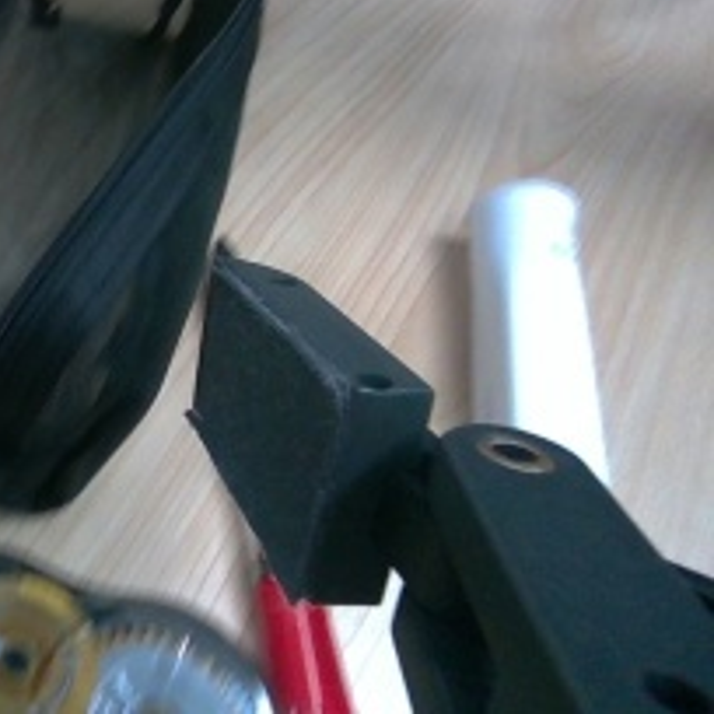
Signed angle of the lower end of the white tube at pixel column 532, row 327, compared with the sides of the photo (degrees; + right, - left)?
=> 7
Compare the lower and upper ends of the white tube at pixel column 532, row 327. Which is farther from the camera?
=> the upper end
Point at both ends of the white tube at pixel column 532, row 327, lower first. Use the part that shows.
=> column 551, row 477 and column 514, row 183
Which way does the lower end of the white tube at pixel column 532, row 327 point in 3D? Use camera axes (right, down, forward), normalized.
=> x=-0.04, y=0.83, z=-0.55
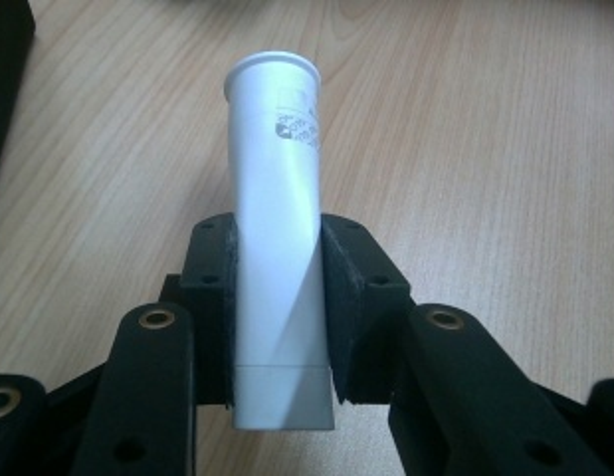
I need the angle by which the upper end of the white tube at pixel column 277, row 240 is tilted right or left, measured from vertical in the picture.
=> left by 3°
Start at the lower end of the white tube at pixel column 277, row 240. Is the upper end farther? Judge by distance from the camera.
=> yes
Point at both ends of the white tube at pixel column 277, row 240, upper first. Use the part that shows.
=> column 269, row 51 and column 285, row 430
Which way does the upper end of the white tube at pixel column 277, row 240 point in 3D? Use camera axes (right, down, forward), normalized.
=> x=-0.06, y=-0.95, z=0.31
